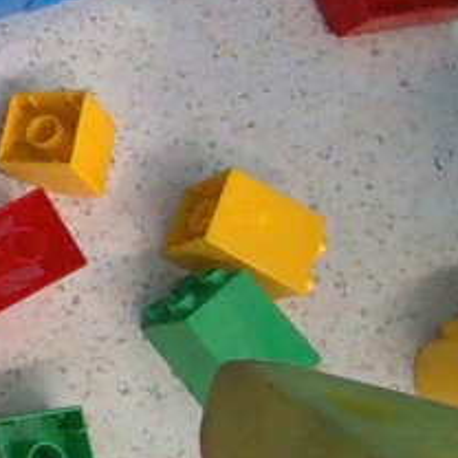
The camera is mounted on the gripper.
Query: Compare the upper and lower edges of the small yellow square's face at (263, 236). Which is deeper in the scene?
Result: upper
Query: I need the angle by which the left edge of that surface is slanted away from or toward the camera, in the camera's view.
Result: toward by 35 degrees
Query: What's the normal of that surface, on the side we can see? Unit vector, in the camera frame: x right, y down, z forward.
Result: [0.53, -0.20, -0.82]
